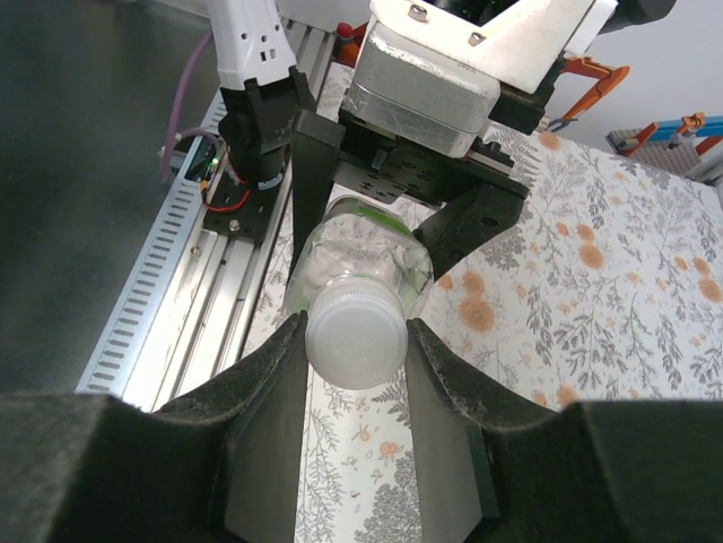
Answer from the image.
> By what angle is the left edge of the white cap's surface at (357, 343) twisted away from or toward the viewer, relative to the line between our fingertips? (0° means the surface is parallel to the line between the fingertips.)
2 deg toward.
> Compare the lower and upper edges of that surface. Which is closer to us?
Upper.
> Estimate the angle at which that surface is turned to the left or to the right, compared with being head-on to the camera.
1 deg right.
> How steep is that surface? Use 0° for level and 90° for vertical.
40 deg.
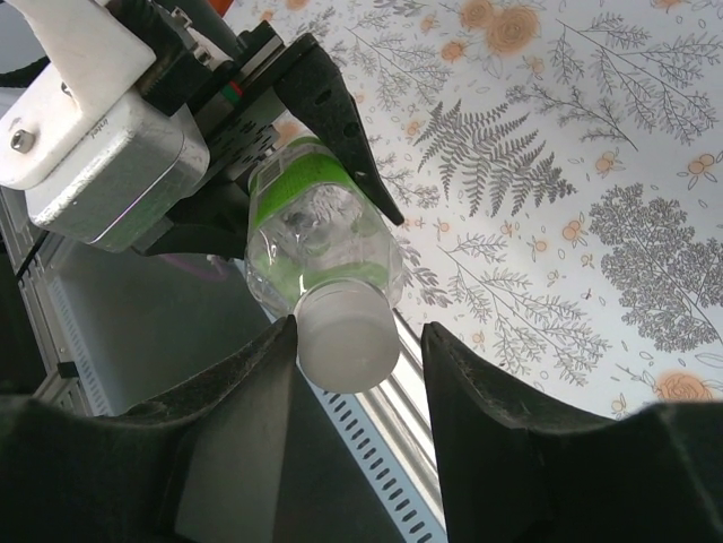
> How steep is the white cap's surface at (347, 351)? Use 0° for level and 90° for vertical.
45 deg.
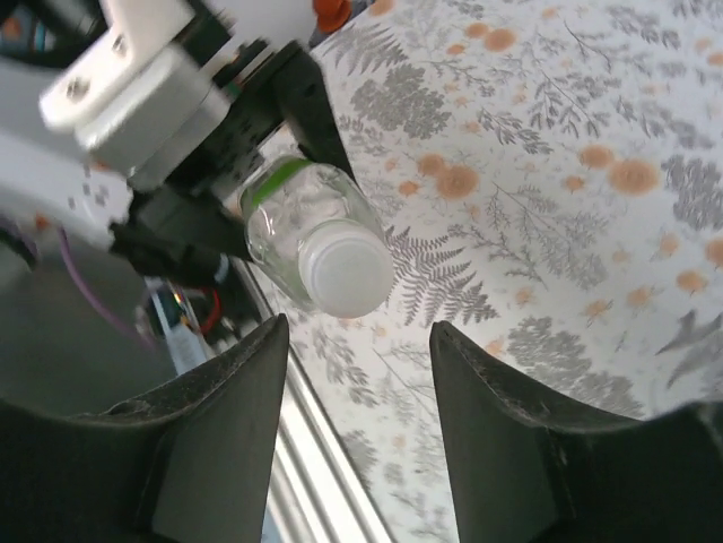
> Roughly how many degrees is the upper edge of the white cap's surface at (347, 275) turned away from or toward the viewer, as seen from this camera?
11 deg toward.
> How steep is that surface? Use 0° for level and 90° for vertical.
48 deg.
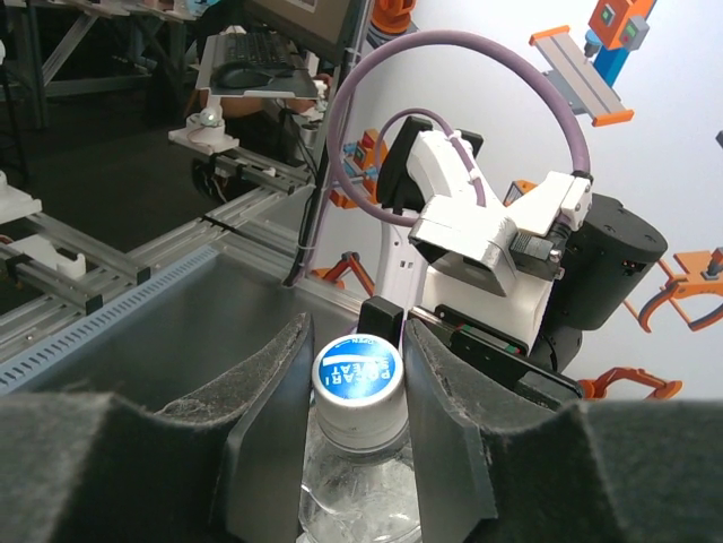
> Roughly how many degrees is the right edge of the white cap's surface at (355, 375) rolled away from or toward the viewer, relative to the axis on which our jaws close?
5 deg toward.
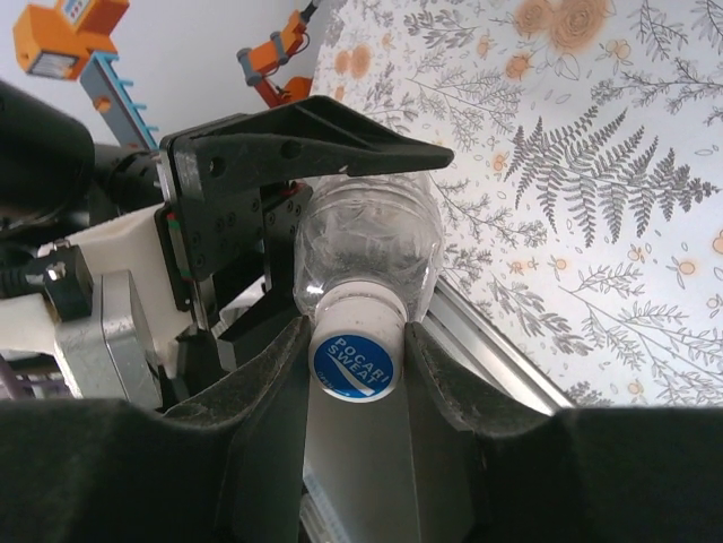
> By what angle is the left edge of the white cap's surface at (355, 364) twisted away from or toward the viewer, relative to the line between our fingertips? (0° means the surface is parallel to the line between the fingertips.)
5 deg away.
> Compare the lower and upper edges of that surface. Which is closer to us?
Upper.
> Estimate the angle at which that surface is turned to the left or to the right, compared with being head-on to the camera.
7 deg left.
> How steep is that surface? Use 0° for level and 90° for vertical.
49 deg.
